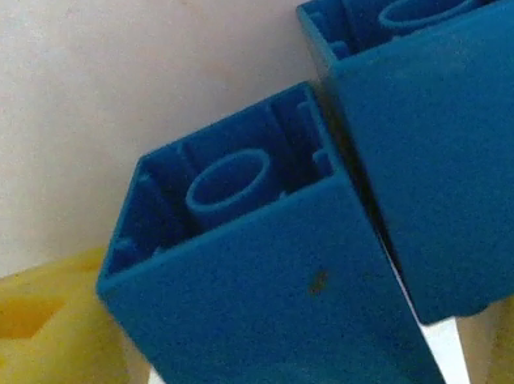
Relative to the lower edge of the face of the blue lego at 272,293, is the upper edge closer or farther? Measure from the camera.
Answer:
Closer
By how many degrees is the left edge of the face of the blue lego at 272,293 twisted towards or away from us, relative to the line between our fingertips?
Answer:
Towards us by 6°
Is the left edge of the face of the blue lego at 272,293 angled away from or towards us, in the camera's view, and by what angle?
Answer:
Towards us by 4°
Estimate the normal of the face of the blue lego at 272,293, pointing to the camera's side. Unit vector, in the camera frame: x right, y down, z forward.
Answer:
(0.02, 0.52, -0.86)
